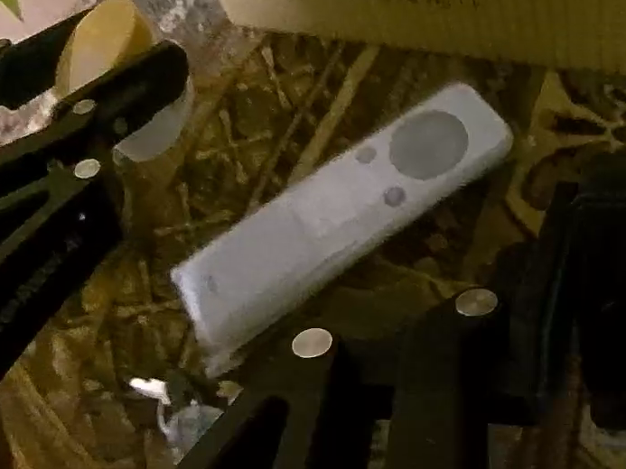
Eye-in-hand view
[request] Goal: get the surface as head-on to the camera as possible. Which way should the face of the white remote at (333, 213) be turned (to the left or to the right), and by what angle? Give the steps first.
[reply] Normal (right, down, forward): (-0.40, -0.40, -0.82)
Result: turn it to the right by 24°
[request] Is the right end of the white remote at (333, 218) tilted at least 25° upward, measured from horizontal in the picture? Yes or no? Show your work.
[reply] Ends: right (494, 108); left (179, 329)
Result: yes
